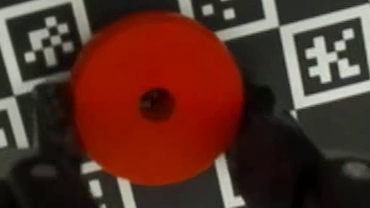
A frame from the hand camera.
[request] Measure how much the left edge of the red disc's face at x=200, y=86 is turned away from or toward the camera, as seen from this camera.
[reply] 13° toward the camera
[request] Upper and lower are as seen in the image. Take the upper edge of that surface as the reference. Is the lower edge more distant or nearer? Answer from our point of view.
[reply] More distant
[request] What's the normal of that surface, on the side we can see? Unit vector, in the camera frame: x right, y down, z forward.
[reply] (0.20, 0.30, -0.93)
